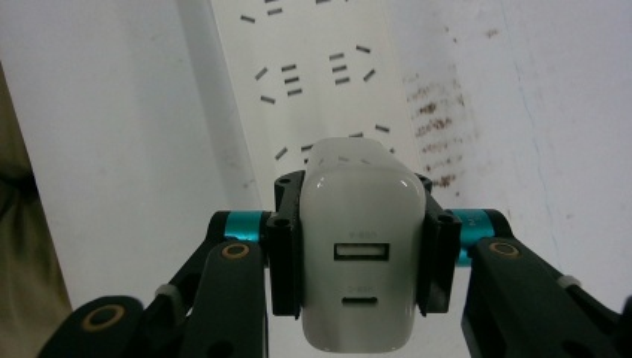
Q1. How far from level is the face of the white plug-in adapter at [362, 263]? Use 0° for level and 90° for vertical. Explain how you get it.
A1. Normal (right, down, forward): [0.00, 0.25, -0.97]
Up: [0.03, 0.04, -1.00]
Result: 12 degrees.

